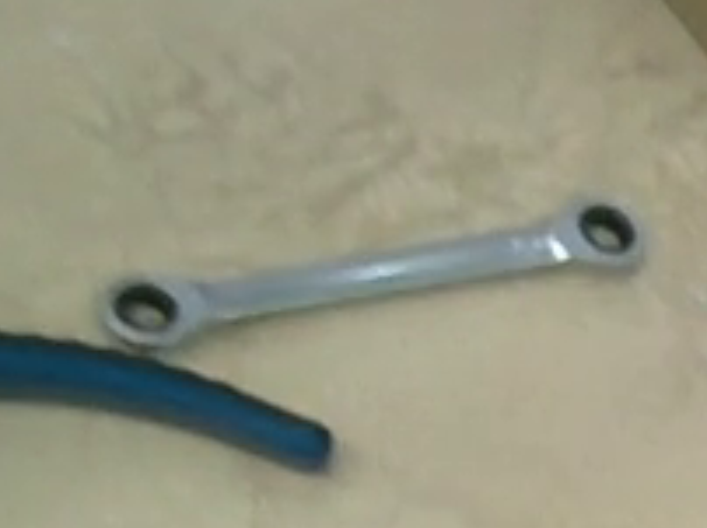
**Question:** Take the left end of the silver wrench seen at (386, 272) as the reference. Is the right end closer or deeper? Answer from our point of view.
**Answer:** Deeper

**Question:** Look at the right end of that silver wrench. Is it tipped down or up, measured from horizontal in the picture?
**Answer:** Up

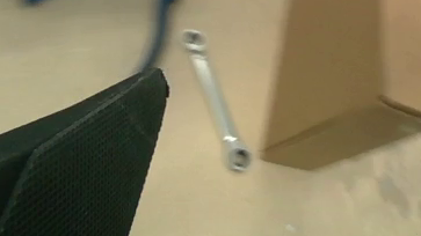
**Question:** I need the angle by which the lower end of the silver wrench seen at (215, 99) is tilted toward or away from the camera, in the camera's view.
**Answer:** Toward by 8 degrees

